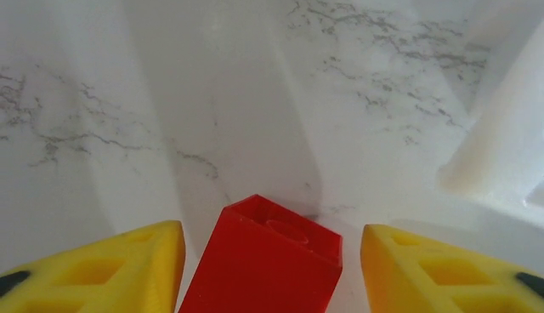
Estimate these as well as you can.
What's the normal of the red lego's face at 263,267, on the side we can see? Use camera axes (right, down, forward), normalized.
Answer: (-0.15, 0.02, -0.99)
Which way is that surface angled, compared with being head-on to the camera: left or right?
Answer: Left.
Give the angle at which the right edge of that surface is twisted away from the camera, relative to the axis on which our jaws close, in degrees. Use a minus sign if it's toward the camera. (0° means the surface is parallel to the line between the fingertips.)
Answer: -8
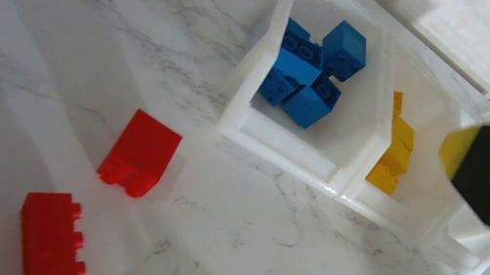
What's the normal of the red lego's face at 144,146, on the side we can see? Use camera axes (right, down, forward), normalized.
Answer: (0.51, -0.41, -0.76)
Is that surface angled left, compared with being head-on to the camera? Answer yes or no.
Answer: No.
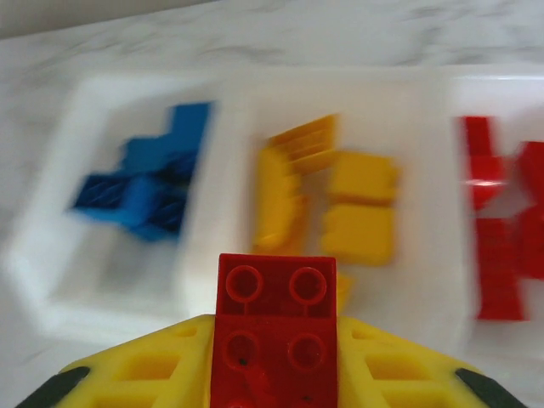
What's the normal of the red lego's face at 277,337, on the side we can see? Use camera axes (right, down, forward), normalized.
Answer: (-0.06, -0.23, -0.97)
